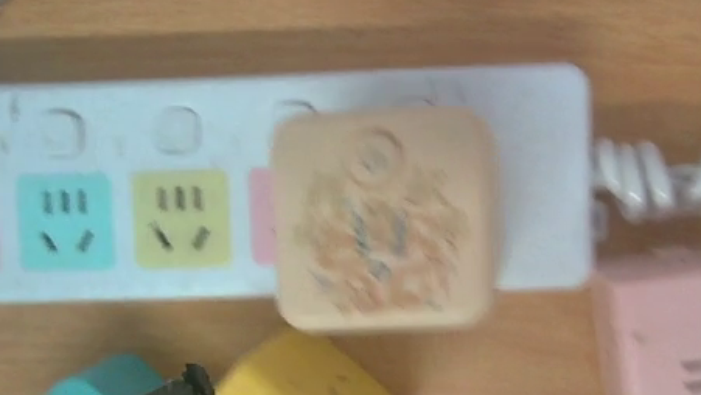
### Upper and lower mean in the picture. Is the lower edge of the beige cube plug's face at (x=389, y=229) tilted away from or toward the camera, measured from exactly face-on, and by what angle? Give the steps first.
Normal (right, down, forward): (-0.26, 0.02, -0.97)
Result: away by 4°

